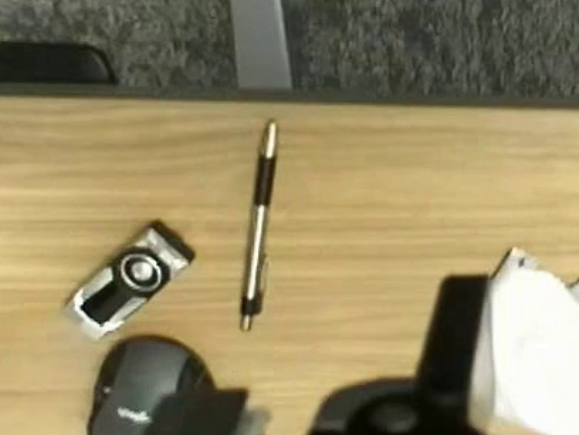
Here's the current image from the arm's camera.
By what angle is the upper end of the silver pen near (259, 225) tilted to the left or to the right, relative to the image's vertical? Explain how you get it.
Ends: upper (270, 121); lower (248, 330)
Result: 6° right
